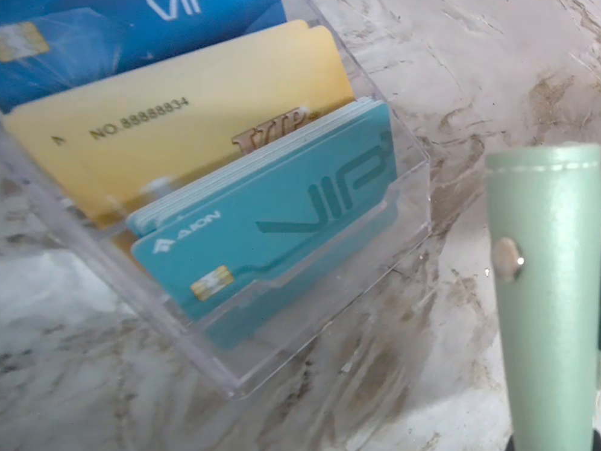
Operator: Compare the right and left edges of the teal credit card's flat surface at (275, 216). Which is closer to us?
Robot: Left
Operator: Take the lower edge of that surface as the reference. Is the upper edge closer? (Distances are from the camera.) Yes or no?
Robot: Yes
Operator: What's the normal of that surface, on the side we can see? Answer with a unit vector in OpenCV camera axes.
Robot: x=0.56, y=0.42, z=-0.71
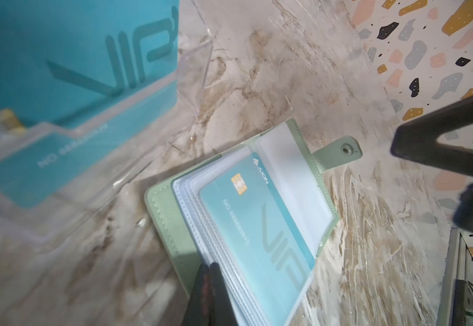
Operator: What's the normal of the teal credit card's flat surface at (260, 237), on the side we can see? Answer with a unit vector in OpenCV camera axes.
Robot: x=0.64, y=-0.31, z=-0.70
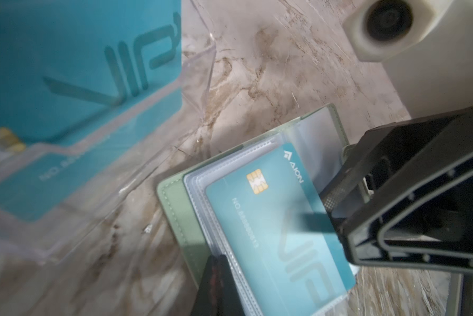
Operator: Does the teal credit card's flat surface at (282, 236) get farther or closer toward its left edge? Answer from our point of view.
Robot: Closer
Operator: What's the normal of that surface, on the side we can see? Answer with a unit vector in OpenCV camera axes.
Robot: x=0.22, y=-0.13, z=-0.97
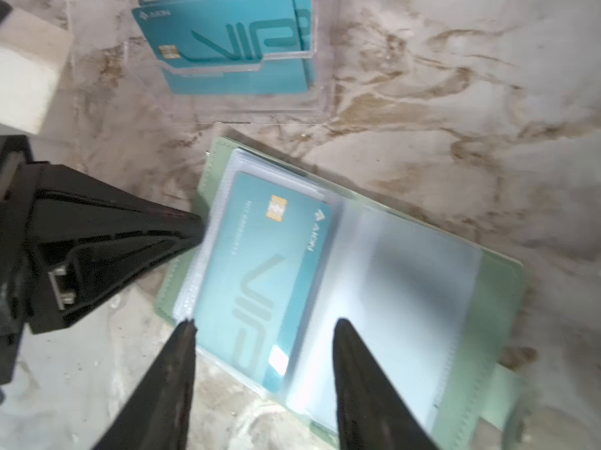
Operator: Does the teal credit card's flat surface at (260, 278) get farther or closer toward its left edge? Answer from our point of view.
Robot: Farther
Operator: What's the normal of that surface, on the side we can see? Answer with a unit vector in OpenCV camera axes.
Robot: x=-0.26, y=0.03, z=-0.96
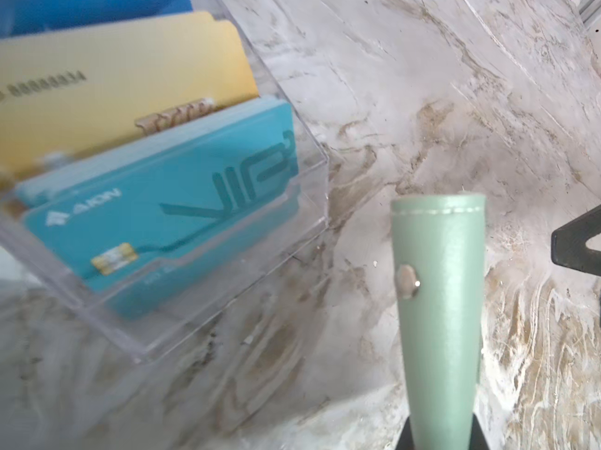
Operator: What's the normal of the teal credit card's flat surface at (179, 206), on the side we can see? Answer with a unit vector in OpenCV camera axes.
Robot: x=0.67, y=0.46, z=-0.59
